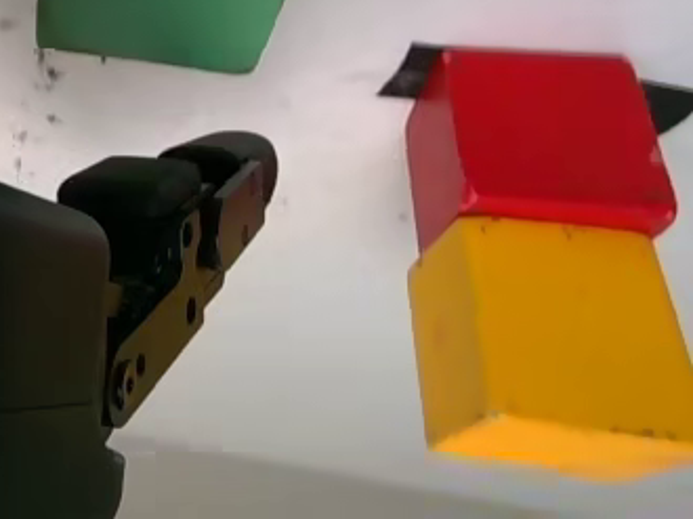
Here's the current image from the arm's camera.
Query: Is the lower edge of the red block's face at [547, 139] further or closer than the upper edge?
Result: Closer.
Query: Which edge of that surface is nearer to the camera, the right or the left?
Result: Left.
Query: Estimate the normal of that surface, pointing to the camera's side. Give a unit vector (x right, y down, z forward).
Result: (0.17, -0.38, -0.91)
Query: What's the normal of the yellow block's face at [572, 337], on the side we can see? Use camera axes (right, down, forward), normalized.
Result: (0.22, -0.36, -0.91)
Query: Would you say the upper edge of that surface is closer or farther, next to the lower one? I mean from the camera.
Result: Farther.
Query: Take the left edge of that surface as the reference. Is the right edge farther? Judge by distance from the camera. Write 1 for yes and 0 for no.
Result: 1
